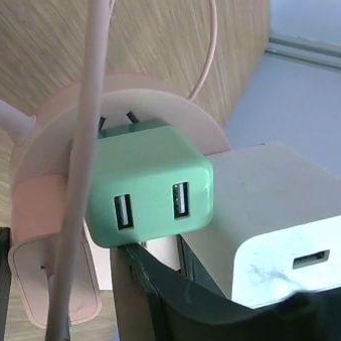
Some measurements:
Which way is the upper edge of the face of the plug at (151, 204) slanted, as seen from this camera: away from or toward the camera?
toward
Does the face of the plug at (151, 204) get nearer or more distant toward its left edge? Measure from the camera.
nearer
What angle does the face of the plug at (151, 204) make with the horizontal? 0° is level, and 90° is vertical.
48°
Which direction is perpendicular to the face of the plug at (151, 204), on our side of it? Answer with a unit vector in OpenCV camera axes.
[0.28, 0.41, -0.87]
